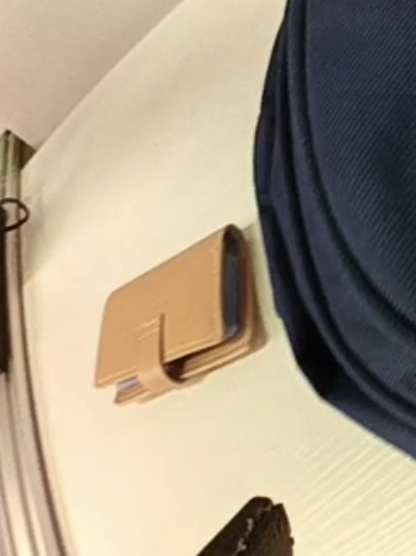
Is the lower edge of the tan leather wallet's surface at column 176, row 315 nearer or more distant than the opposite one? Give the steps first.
Normal (right, down, forward): [-0.67, -0.42, -0.61]
Result: nearer
